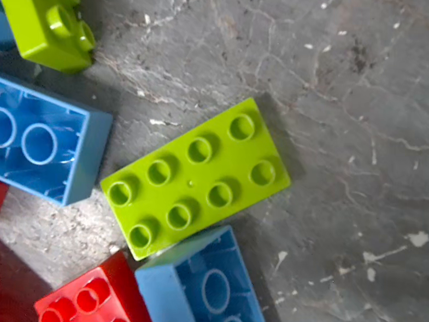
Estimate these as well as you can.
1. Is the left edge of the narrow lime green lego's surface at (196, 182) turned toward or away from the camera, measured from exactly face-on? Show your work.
Normal (right, down, forward): (-0.15, 0.05, -0.99)
Result: Away from the camera.
